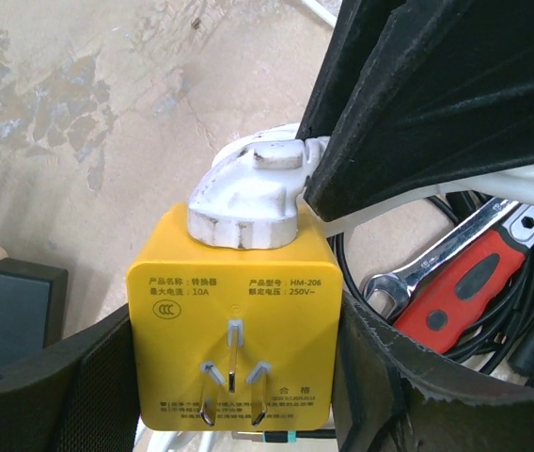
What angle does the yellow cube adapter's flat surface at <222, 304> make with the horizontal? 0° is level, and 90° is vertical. 27 degrees.
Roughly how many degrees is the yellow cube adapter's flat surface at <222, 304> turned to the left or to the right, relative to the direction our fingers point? 2 degrees right.
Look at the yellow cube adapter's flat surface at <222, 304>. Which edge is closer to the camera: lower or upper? Upper.
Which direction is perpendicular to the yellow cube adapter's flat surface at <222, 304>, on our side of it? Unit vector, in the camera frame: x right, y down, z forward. x=0.04, y=0.29, z=-0.95
